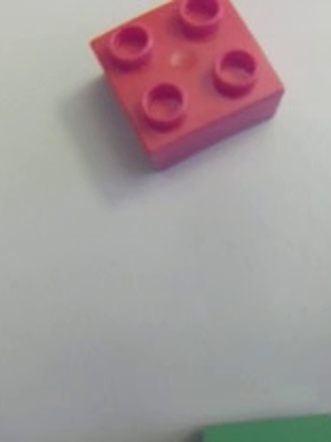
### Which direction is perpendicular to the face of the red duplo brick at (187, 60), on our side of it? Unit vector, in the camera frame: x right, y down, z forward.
(-0.11, -0.07, -0.99)

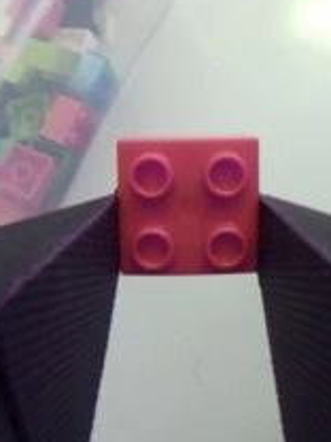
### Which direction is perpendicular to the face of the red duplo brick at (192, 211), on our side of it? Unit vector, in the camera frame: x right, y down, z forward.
(-0.05, 0.20, -0.98)

